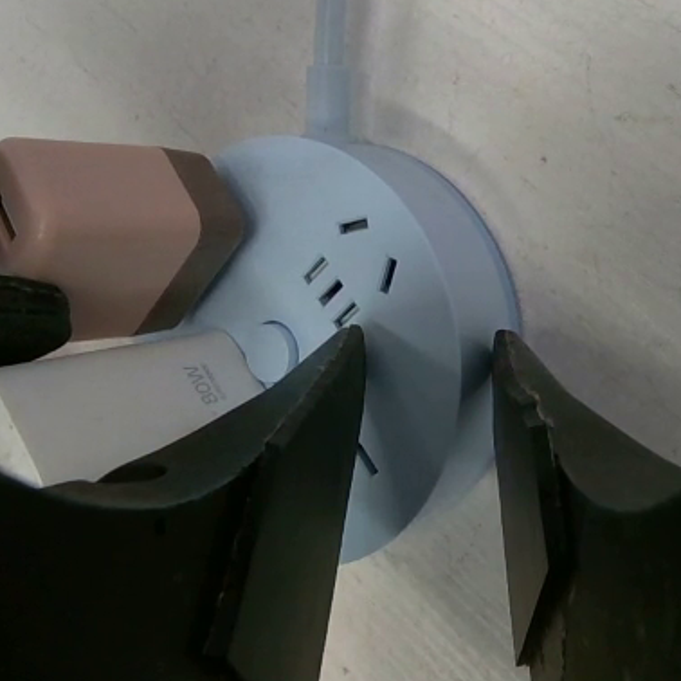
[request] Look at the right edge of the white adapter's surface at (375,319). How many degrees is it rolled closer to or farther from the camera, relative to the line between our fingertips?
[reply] 27 deg closer
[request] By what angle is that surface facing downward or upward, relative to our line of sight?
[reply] 7 deg down
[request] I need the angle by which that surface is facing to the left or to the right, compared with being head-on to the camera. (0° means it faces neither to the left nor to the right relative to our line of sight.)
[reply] 34 deg left
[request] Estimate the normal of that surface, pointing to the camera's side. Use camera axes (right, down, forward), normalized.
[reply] x=-0.60, y=0.12, z=-0.79
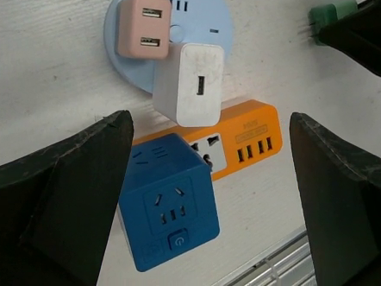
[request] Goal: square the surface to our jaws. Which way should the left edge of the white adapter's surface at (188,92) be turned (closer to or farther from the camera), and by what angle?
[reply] turn it 28 deg farther from the camera
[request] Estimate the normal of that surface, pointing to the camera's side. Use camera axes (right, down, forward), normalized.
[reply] x=0.38, y=0.25, z=-0.89
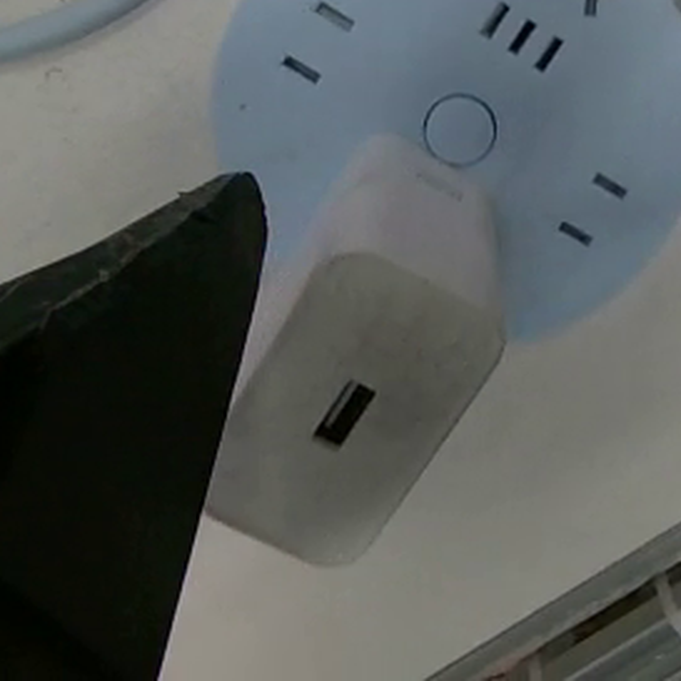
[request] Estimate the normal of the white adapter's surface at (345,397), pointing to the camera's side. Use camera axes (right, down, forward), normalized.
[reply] x=-0.08, y=0.48, z=-0.87
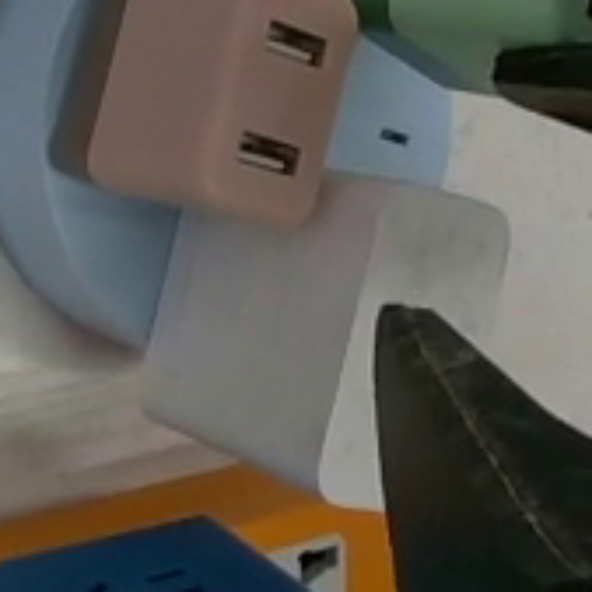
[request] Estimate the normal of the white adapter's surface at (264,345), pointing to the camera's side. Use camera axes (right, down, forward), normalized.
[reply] x=-0.74, y=-0.16, z=-0.66
